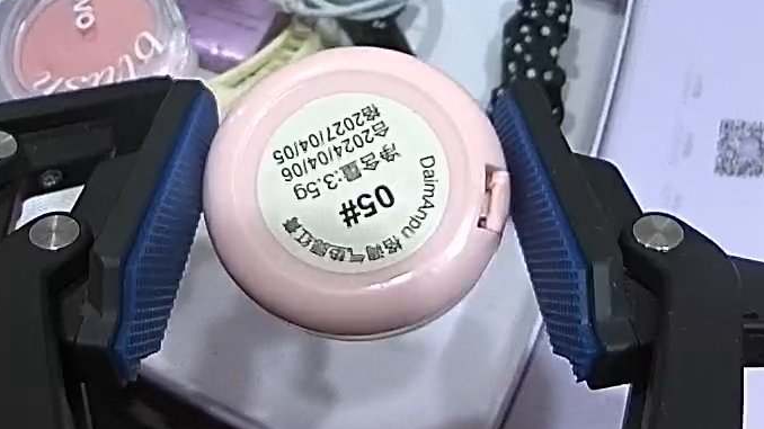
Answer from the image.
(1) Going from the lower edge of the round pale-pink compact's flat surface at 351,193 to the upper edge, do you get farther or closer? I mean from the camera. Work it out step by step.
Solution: Normal (right, down, forward): x=-0.07, y=-0.21, z=-0.98
Result: Farther
